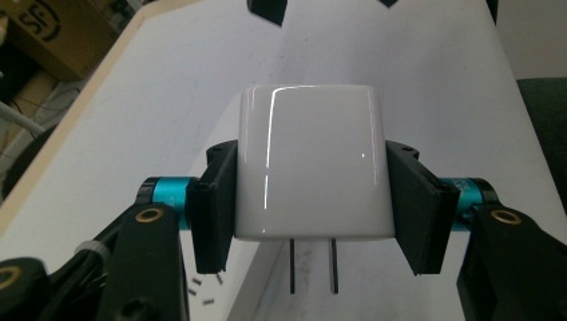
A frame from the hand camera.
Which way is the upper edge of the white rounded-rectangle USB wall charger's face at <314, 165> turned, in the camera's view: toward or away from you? Away from me
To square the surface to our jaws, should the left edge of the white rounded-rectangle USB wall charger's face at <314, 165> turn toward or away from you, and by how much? Turn it 2 degrees toward me
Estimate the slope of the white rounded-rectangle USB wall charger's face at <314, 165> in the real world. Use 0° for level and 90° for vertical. 28 degrees
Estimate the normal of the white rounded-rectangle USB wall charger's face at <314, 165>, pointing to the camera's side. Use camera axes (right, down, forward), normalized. [-0.03, -0.22, -0.98]
